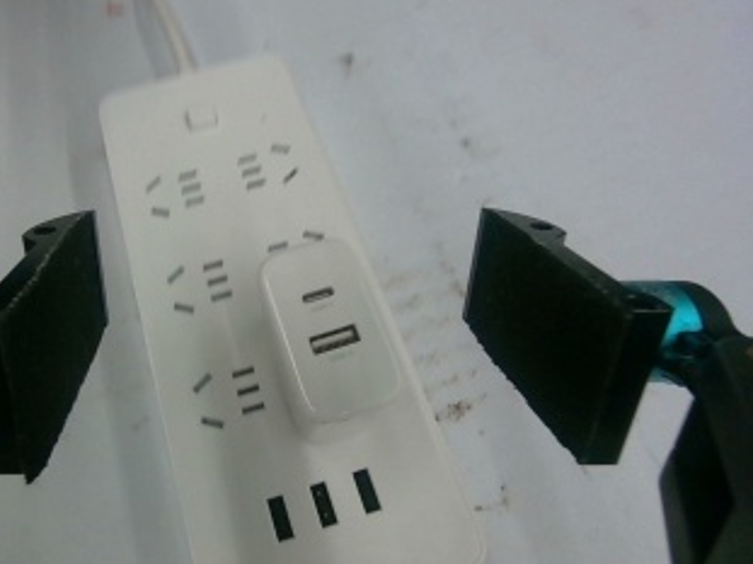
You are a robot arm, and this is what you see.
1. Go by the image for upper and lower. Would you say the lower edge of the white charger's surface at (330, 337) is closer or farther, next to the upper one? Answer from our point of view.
closer
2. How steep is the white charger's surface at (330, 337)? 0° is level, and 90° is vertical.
2°
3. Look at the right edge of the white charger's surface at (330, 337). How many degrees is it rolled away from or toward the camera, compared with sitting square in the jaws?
4° toward
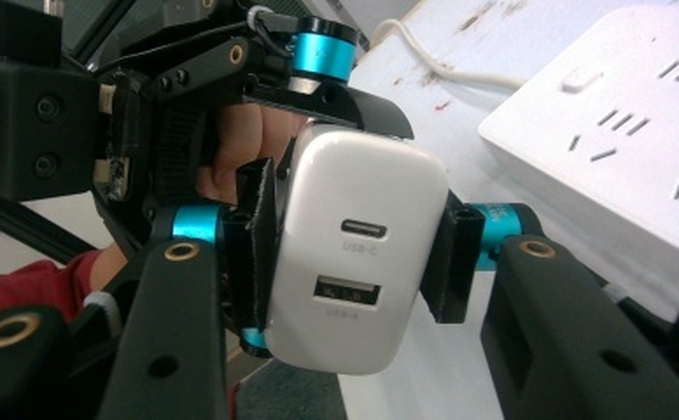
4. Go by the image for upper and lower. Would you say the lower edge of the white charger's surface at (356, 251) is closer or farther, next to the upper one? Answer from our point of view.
farther
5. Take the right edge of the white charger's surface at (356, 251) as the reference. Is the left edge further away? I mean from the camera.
no
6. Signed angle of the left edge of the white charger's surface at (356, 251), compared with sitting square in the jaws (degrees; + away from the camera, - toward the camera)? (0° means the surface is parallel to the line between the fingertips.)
-2
